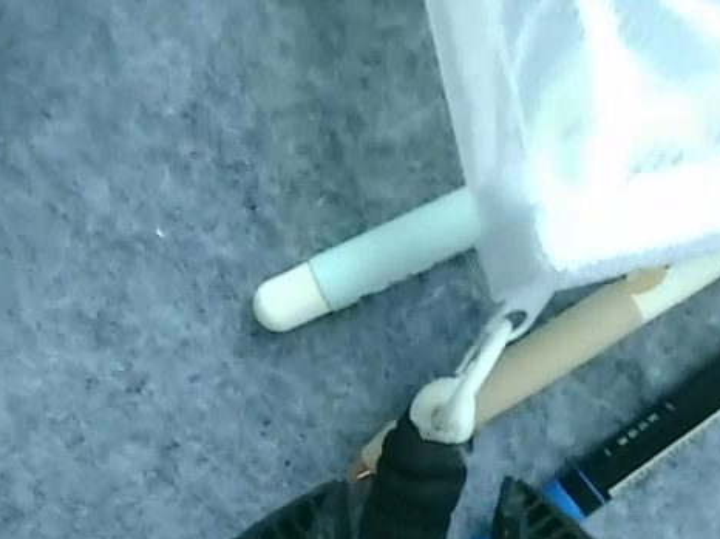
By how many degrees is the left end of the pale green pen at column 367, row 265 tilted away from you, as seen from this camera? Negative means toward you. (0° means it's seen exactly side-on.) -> 3
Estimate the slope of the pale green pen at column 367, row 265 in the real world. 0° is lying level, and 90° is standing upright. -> 0 degrees.
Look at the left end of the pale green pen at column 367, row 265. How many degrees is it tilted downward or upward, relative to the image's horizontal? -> 26 degrees down.
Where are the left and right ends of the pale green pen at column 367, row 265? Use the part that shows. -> column 256, row 318 and column 478, row 211
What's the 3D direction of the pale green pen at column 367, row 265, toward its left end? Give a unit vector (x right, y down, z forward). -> [-0.90, 0.44, 0.06]
